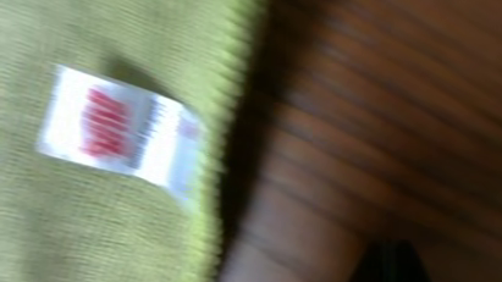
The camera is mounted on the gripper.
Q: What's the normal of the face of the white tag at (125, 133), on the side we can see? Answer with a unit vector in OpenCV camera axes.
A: (-0.26, 0.14, -0.96)
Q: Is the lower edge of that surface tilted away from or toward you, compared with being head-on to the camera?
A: away
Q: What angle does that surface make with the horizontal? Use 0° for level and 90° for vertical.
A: 1°
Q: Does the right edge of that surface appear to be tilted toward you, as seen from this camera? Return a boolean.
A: true
